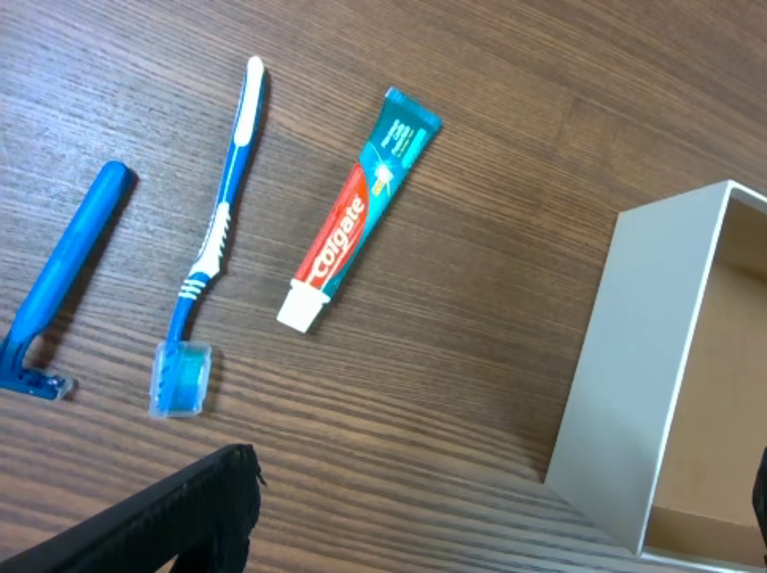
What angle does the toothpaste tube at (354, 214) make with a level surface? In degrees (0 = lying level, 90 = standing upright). 5°
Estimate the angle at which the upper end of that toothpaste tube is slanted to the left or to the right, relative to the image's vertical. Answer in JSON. {"direction": "right", "degrees": 30}
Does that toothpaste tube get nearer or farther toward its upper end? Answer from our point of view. farther
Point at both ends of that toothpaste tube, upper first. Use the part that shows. (419, 104) and (290, 326)
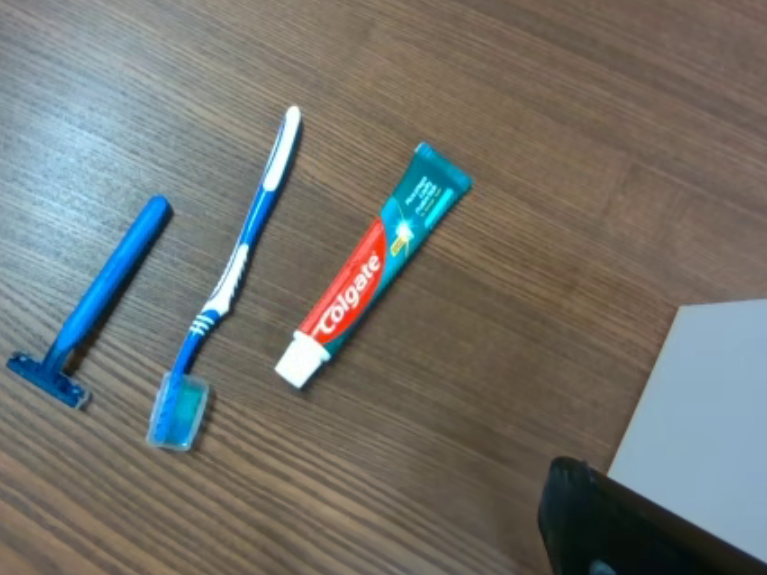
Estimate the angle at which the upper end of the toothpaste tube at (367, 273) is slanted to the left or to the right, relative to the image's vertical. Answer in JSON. {"direction": "right", "degrees": 37}
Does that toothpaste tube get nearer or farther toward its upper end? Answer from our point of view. farther
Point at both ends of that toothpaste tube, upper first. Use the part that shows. (451, 160) and (287, 380)
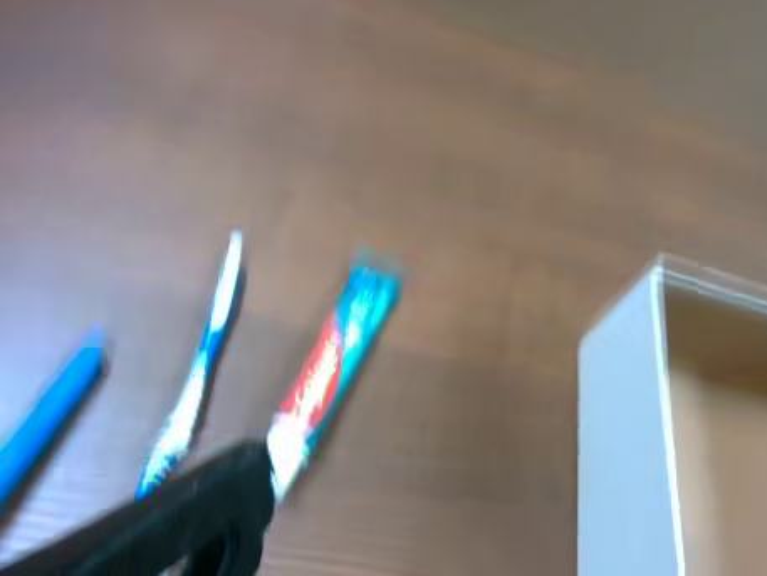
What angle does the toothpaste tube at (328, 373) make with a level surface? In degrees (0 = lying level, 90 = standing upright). 5°
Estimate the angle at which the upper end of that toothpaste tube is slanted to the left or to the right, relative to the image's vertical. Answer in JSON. {"direction": "right", "degrees": 28}
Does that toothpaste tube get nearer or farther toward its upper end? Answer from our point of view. farther
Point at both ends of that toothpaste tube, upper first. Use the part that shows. (386, 265) and (262, 495)
